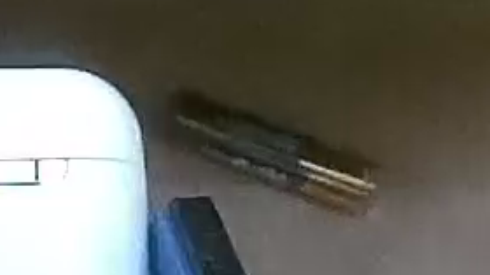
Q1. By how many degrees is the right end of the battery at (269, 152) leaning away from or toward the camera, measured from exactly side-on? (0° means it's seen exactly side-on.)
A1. 5° toward

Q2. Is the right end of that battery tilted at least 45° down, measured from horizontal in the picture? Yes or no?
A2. no

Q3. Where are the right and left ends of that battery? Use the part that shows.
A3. (376, 194) and (161, 110)

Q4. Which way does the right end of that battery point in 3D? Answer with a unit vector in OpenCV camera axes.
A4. (0.92, 0.37, -0.11)

